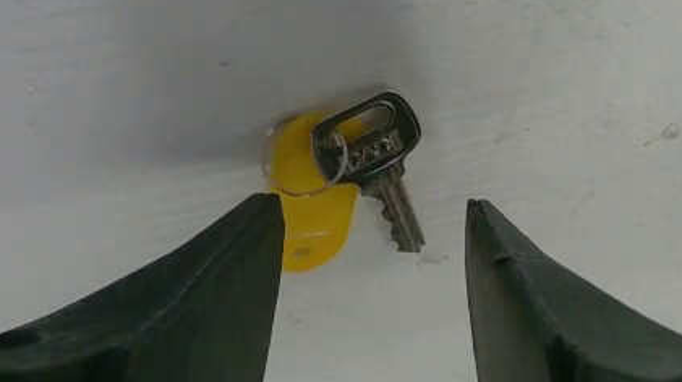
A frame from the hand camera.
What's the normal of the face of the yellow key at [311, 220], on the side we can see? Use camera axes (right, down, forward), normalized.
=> x=0.18, y=0.64, z=-0.74
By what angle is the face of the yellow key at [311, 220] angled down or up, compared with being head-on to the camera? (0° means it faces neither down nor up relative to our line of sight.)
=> Down by 43 degrees.
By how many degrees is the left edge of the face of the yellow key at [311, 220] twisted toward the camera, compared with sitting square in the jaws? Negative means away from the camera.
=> 15
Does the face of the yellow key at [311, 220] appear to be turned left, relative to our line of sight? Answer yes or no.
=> No.
